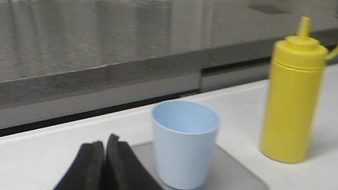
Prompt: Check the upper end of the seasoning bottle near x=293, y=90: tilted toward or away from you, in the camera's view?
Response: Toward me

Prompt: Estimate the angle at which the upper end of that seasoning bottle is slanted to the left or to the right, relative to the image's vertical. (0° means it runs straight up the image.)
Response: 9 deg to the right

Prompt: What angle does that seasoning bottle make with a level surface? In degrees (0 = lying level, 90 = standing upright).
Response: 86 deg

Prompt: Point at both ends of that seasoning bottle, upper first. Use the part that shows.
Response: x=305, y=17 and x=282, y=161

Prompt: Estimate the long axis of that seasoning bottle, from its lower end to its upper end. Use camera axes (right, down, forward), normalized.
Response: (0.04, -0.93, -0.37)

